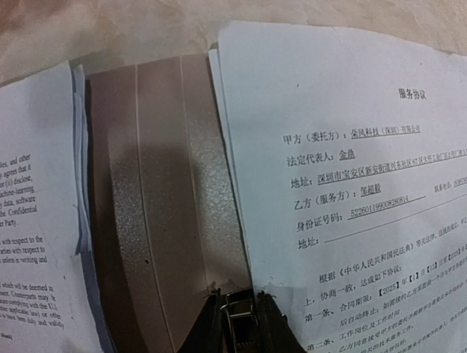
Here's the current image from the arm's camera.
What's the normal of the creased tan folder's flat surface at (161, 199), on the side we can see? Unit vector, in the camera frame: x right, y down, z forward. x=0.10, y=-0.11, z=-0.99
